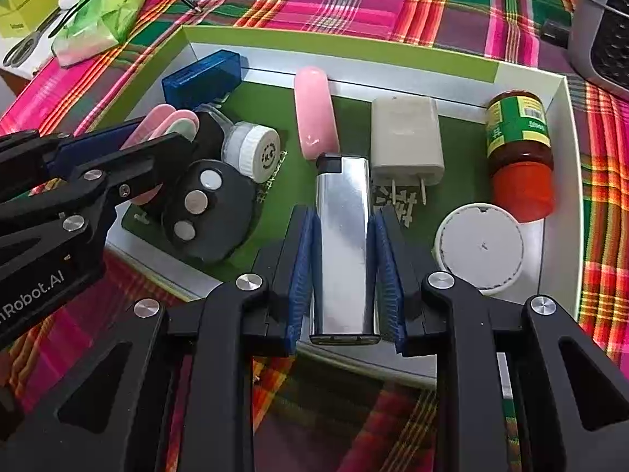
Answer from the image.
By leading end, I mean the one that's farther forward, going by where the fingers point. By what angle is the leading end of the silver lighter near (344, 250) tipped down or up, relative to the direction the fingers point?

Up by 41 degrees

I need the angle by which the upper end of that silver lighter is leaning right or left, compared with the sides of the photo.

0 degrees

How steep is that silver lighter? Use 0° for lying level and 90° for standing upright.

4 degrees

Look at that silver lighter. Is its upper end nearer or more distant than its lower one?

More distant

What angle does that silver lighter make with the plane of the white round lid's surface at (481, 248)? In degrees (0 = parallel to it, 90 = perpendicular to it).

3 degrees

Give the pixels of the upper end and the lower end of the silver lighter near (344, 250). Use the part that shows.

(344, 154) and (343, 345)

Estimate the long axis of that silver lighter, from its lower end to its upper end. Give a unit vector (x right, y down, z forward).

(0.04, -0.96, 0.28)

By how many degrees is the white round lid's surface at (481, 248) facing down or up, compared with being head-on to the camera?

Up by 18 degrees

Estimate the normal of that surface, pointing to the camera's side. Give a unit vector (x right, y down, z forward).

(-0.19, -0.34, -0.92)

